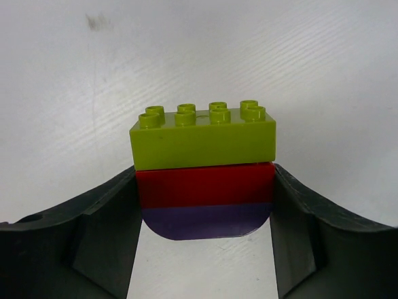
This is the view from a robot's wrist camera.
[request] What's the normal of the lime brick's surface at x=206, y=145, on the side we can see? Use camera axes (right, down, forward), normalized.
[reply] x=0.01, y=0.31, z=-0.95
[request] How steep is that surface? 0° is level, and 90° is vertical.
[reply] 10°
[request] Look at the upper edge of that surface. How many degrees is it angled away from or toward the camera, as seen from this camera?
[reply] toward by 17°
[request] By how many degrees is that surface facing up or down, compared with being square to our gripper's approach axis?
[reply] up by 34°
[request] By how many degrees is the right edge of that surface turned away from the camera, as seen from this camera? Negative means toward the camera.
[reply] 2
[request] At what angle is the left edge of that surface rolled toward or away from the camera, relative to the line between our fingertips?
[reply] toward by 4°
